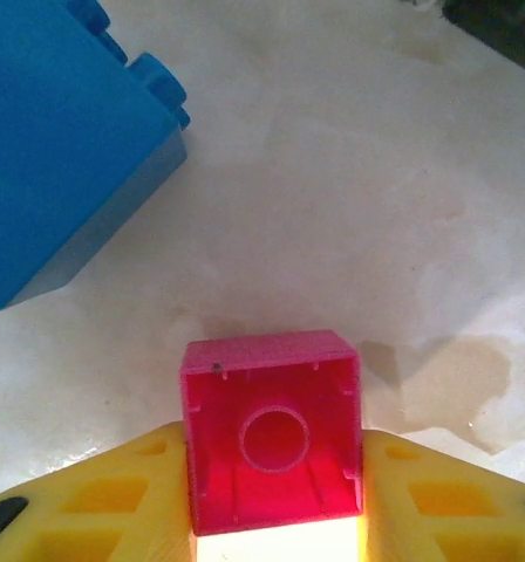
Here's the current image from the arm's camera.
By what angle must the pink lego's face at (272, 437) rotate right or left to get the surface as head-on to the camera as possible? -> Turn it left by 6 degrees
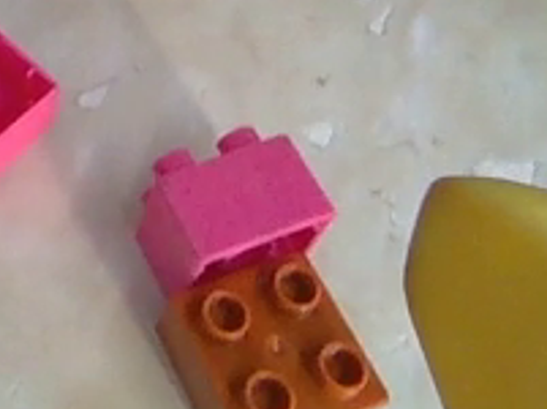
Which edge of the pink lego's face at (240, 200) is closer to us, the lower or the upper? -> The lower edge
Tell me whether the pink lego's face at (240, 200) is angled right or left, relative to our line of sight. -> Right
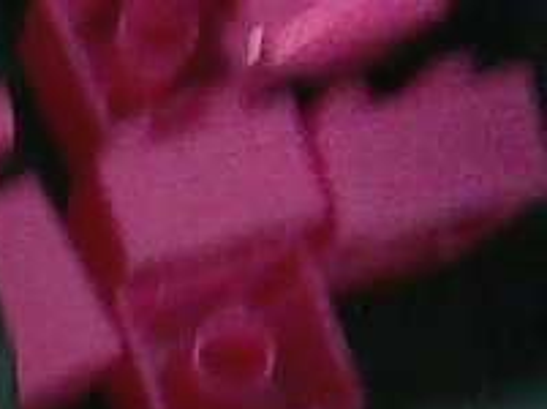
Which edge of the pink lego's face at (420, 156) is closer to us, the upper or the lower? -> The lower edge
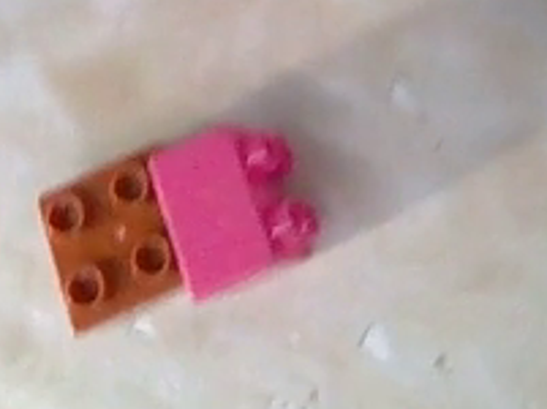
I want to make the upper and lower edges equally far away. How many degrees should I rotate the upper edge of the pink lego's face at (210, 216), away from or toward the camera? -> Turn it toward the camera by 3 degrees
